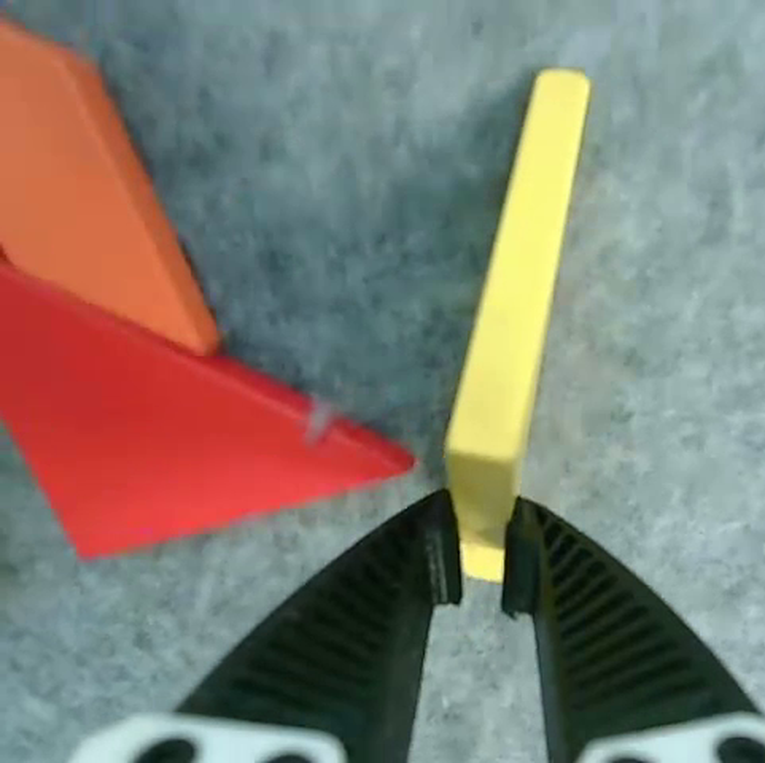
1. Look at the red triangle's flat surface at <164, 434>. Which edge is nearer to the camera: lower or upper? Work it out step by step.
Normal (right, down, forward): [-0.21, 0.35, -0.91]
Result: Upper.
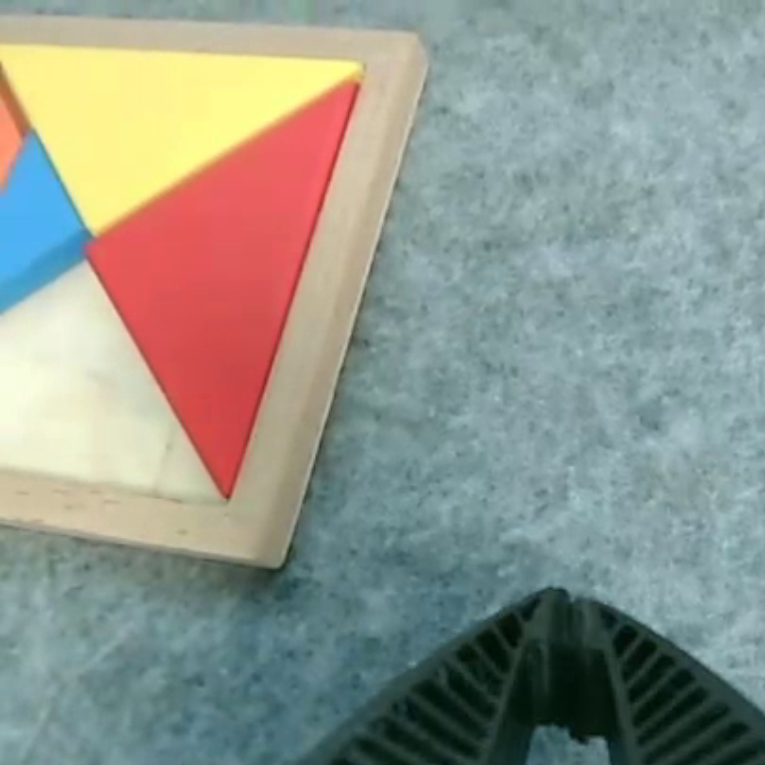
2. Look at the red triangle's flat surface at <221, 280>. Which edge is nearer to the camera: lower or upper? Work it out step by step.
Normal (right, down, forward): [-0.35, -0.38, -0.86]
Result: Lower.
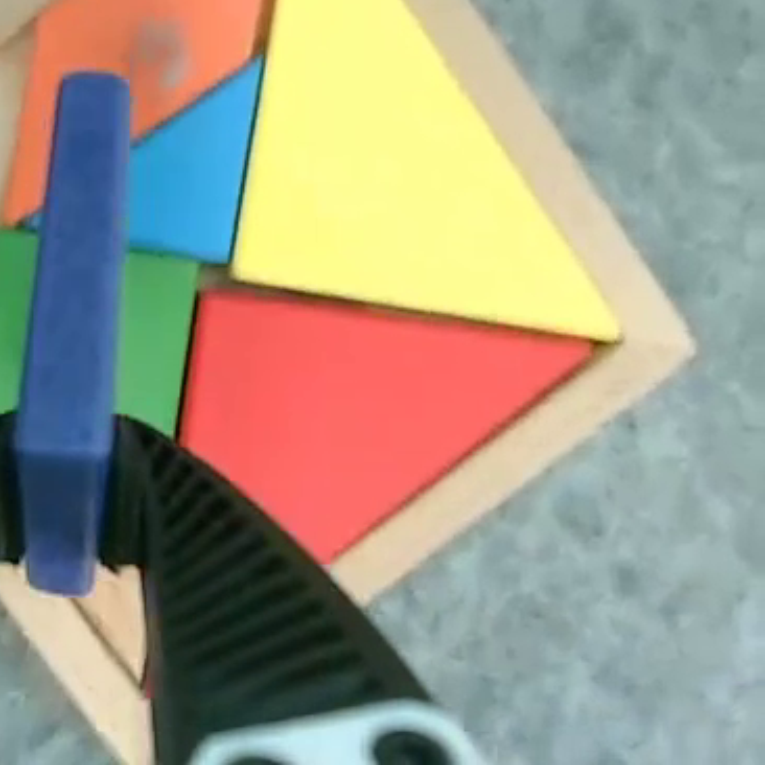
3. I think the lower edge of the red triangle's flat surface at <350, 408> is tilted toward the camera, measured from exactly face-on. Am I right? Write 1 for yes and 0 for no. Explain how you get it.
Normal (right, down, forward): [0.34, 0.17, -0.93]
Result: 0
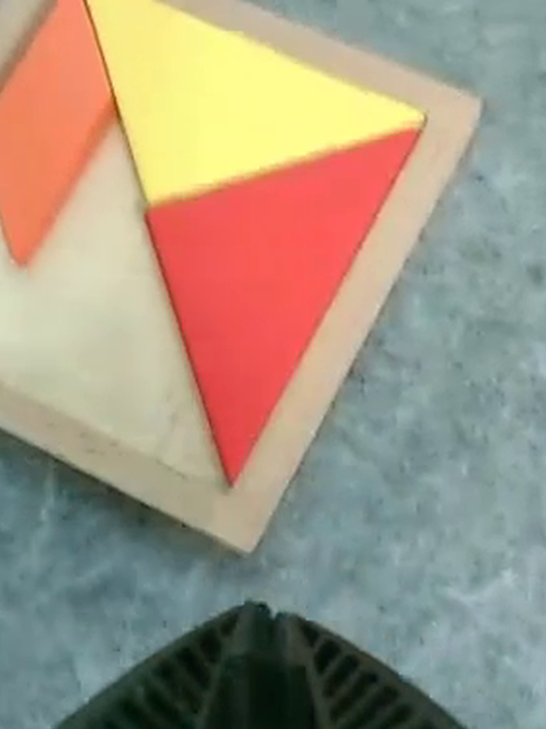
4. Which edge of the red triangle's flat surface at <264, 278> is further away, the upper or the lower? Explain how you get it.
Normal (right, down, forward): [-0.10, -0.29, -0.95]
Result: Upper.
